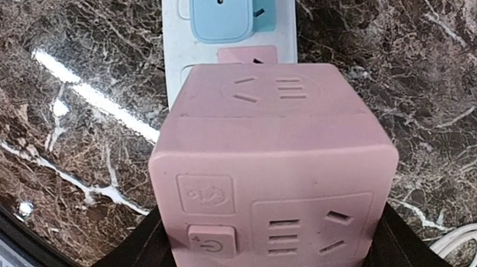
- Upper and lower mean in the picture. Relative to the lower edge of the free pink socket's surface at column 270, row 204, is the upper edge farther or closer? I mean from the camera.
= Closer
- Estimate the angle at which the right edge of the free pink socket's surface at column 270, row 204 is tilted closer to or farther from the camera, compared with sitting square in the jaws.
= Farther by 6°
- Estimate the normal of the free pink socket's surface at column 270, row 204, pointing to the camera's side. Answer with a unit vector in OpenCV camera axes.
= (-0.01, 0.49, -0.87)
